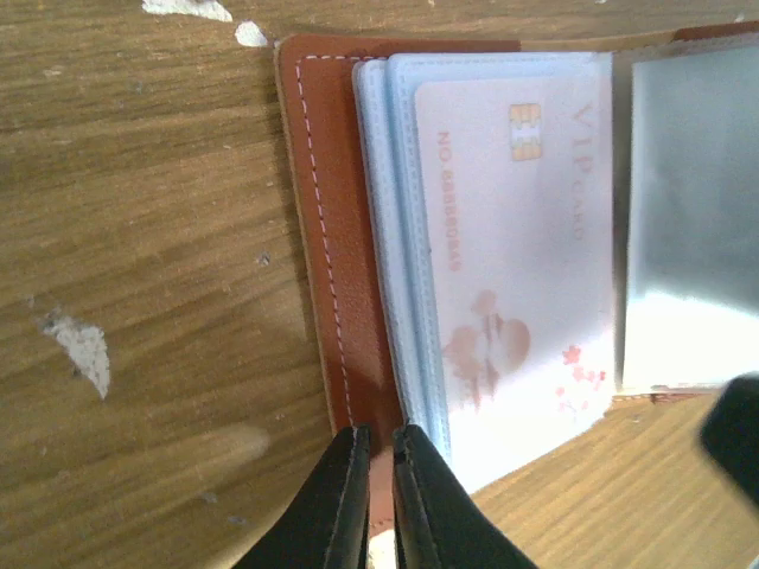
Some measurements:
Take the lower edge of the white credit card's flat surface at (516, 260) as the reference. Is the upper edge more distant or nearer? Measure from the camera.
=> nearer
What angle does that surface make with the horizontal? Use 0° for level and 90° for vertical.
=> 1°
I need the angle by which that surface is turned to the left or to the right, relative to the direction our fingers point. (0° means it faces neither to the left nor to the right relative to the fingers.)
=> 30° right
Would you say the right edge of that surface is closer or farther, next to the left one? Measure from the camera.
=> farther
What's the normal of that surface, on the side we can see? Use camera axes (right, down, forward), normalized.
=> [0.48, 0.16, -0.86]
